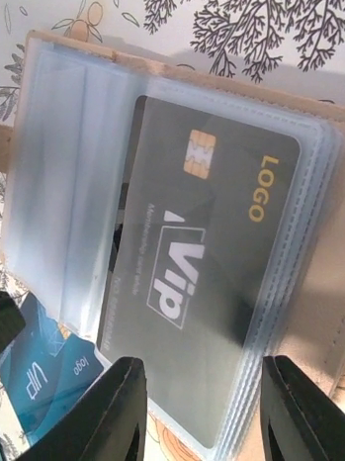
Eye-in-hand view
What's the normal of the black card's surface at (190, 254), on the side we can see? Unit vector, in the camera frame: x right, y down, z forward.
(-0.69, 0.10, -0.71)

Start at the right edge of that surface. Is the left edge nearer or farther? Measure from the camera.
Farther

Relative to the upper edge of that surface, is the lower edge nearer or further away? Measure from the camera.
Further away

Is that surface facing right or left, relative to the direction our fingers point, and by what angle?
40 degrees left

